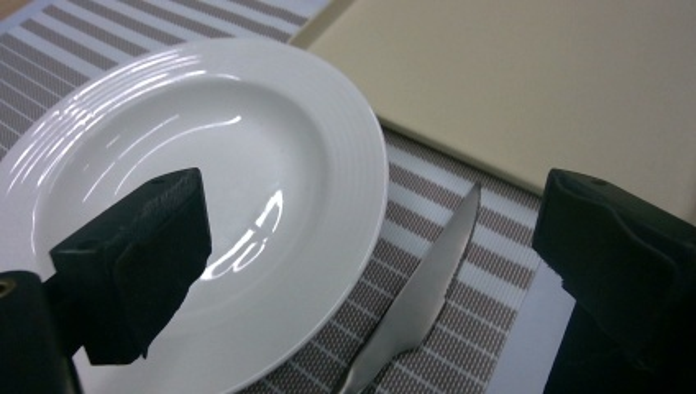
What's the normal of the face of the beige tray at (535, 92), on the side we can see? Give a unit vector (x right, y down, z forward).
(-0.07, -0.49, -0.87)
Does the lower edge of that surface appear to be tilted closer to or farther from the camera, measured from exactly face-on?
closer
